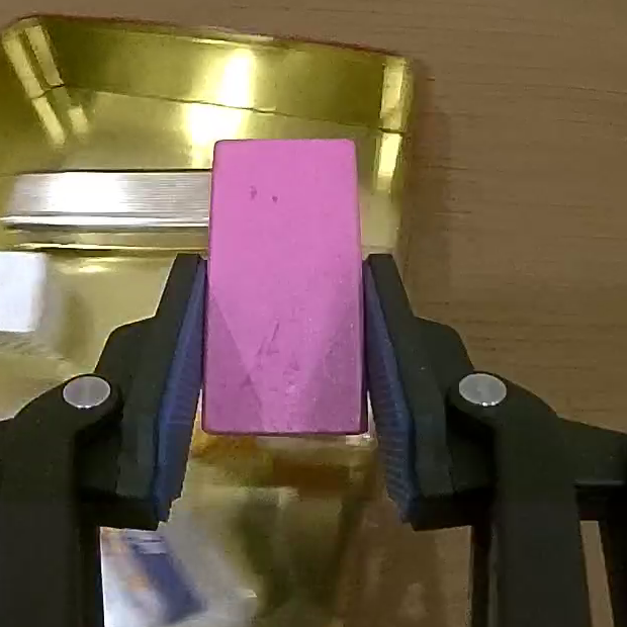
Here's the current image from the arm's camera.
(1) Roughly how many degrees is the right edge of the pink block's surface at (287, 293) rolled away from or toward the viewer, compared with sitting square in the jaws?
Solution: toward by 1°
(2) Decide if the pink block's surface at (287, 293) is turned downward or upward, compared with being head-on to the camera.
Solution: up
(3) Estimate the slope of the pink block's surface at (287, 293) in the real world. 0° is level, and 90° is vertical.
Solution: 9°
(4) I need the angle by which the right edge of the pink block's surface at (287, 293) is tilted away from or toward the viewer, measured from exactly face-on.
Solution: 0°
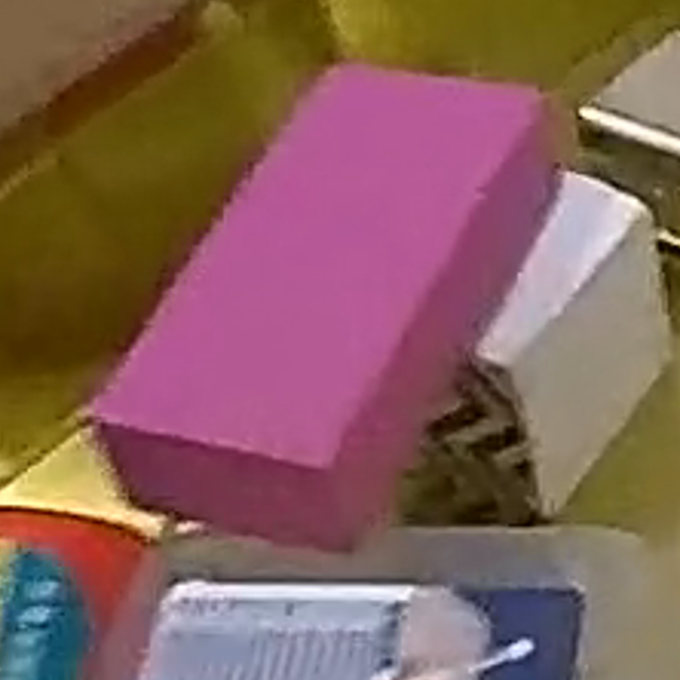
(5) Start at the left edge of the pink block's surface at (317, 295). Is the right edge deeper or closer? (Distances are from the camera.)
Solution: closer
